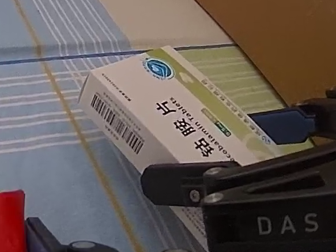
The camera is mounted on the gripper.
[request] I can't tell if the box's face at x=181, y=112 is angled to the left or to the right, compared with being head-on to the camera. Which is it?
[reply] Right
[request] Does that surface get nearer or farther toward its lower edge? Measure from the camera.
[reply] Nearer
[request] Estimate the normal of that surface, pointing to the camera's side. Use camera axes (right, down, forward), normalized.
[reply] [0.39, -0.67, -0.63]
